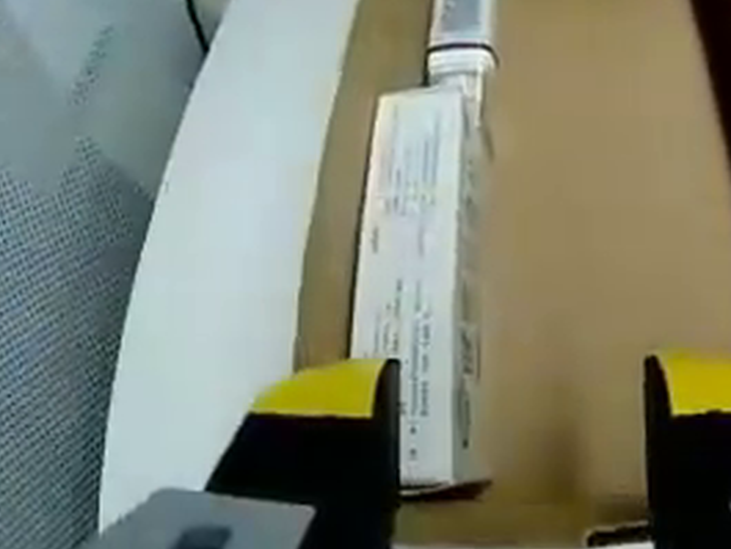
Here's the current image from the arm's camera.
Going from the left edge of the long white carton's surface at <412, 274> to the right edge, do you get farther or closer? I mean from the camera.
Closer
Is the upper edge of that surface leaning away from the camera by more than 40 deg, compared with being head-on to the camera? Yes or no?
No
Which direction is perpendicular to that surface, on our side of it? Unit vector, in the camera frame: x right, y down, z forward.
x=-0.29, y=-0.34, z=-0.89
